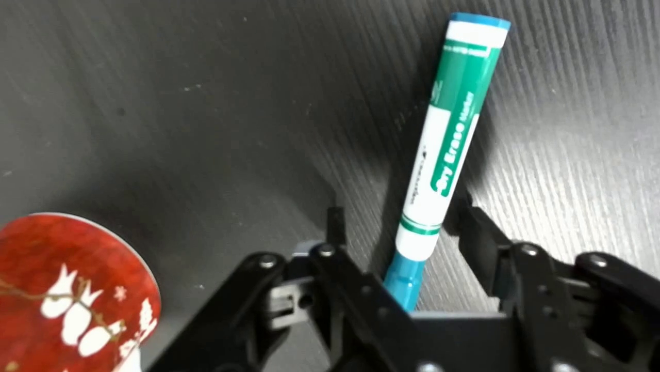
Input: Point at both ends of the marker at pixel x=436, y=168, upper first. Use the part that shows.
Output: x=481, y=15 and x=395, y=306
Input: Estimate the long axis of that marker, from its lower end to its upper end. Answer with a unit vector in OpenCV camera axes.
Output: [0.14, -0.89, -0.44]
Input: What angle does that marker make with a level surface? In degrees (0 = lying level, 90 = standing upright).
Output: 2 degrees
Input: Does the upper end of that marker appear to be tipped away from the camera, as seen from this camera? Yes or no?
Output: No
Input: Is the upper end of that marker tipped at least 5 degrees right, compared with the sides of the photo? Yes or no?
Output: Yes
